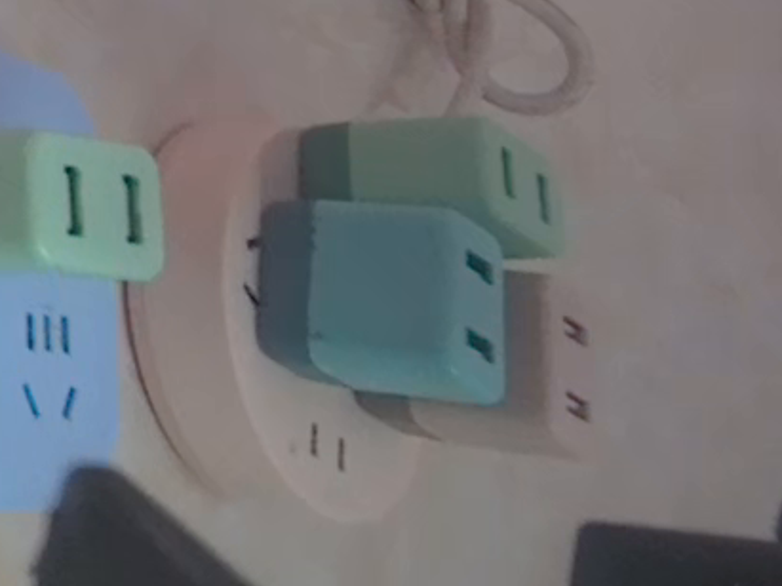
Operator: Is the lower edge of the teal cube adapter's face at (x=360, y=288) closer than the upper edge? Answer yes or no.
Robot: Yes.
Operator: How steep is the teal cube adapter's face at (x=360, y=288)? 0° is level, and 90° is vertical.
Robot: 89°.
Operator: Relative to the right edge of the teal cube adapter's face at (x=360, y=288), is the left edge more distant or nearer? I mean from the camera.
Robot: More distant.
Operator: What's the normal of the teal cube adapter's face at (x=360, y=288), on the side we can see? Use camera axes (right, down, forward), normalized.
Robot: (-0.41, -0.28, -0.87)
